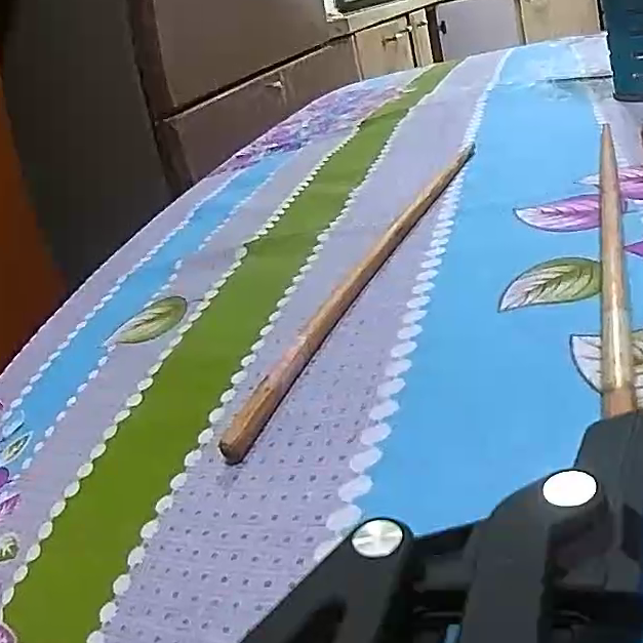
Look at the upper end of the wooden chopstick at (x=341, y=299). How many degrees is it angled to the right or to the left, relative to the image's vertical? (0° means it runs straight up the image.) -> right by 39°
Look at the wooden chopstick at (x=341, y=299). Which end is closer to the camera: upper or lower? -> lower
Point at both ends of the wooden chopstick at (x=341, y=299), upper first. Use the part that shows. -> (x=474, y=146) and (x=225, y=460)
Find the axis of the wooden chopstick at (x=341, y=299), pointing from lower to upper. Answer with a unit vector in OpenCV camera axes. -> (0.46, -0.54, 0.70)
